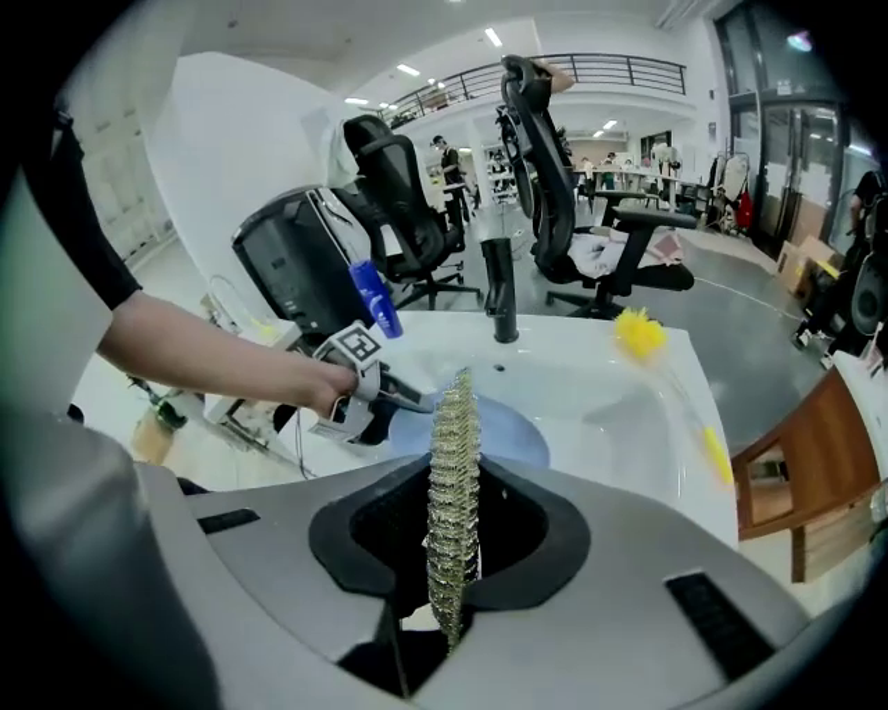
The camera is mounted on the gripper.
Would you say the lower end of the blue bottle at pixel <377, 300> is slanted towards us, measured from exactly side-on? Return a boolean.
False
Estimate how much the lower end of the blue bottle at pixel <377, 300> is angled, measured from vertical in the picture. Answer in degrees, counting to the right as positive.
28
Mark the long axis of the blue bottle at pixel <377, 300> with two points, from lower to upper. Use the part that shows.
<397, 337> and <357, 261>
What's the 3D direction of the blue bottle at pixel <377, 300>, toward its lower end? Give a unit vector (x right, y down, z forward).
(0.28, 0.70, 0.65)
